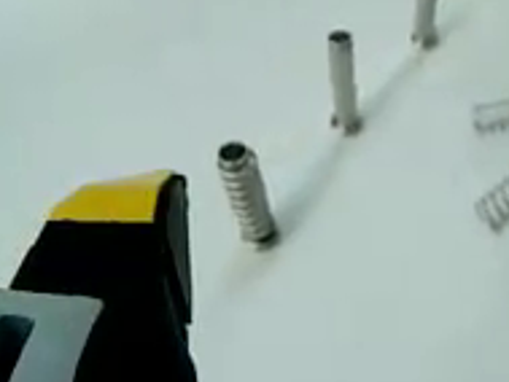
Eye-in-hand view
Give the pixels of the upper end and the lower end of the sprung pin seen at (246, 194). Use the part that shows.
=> (231, 141) and (264, 246)
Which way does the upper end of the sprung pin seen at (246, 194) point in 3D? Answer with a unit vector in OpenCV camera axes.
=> x=-0.15, y=-0.60, z=-0.79
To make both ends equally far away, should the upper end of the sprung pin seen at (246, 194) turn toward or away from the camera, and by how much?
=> turn it 53° away from the camera
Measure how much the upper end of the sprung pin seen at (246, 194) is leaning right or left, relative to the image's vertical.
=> 17° left
